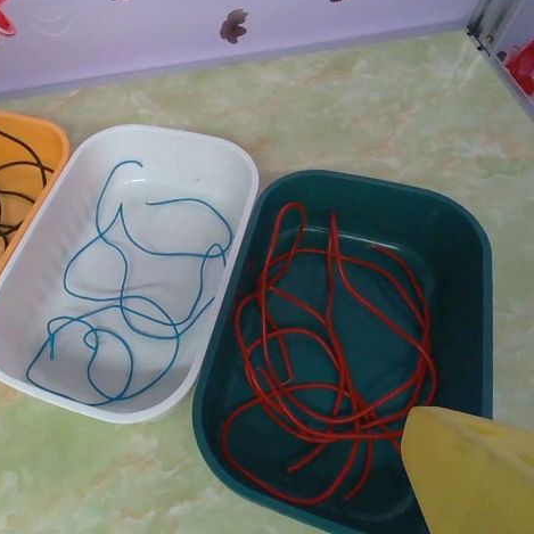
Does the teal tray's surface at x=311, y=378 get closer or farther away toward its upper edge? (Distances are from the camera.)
farther away

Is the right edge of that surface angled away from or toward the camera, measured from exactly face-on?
away

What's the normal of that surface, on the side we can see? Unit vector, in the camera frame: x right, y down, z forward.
x=0.10, y=-0.51, z=-0.85

